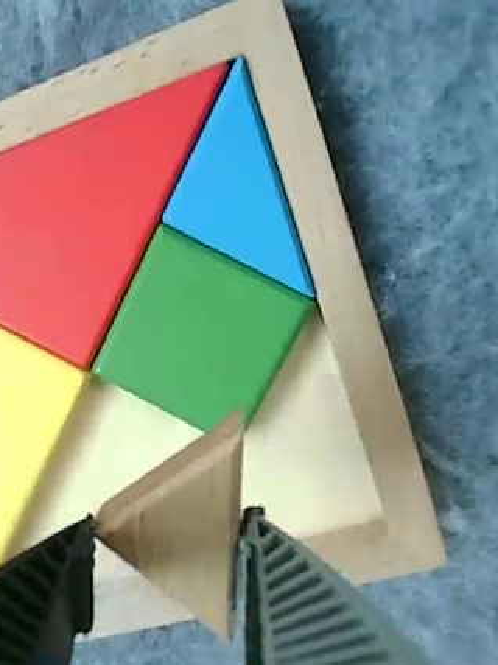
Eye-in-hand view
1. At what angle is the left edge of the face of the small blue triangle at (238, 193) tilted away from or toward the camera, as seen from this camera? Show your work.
Normal (right, down, forward): x=-0.04, y=0.25, z=-0.97
Result: 3° away.
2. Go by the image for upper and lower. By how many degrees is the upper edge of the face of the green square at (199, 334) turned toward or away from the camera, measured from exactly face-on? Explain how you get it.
Normal (right, down, forward): x=-0.04, y=0.26, z=-0.97
Result: 15° toward.
